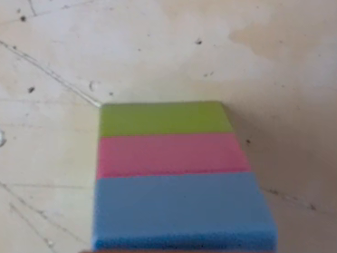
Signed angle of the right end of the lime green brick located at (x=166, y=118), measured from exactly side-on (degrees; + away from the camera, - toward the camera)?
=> 7
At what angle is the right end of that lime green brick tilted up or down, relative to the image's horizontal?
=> 2° up.
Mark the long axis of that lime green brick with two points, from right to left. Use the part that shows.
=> (x=232, y=115) and (x=99, y=121)
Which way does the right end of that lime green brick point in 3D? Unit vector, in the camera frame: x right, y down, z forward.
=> x=0.99, y=-0.04, z=0.13
